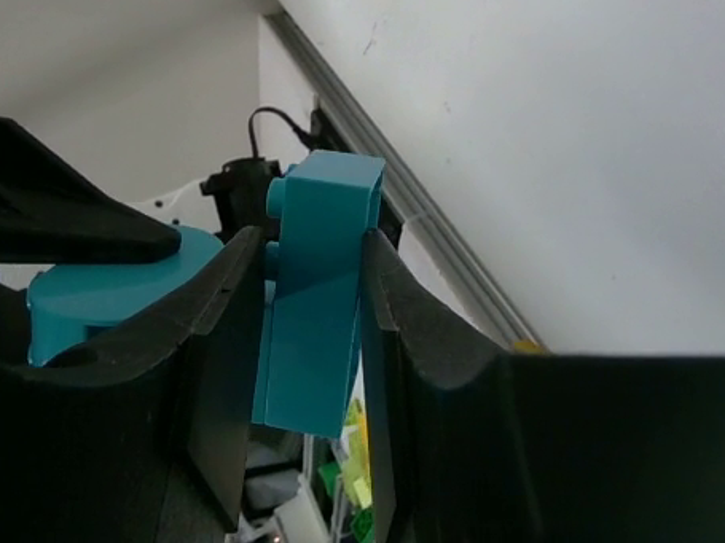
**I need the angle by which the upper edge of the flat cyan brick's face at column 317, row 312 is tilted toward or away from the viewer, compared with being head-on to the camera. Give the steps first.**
Normal (right, down, forward): x=-0.11, y=0.39, z=-0.91
Result: 27 deg toward the viewer

